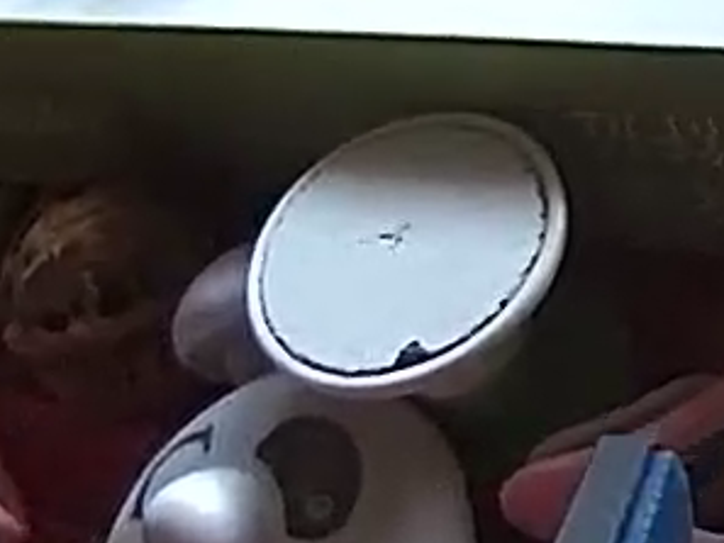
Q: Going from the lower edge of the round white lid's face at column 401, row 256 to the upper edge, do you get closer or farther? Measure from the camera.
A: farther
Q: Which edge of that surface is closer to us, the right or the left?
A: right
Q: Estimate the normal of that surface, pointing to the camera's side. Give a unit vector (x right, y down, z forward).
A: [-0.43, -0.57, -0.70]
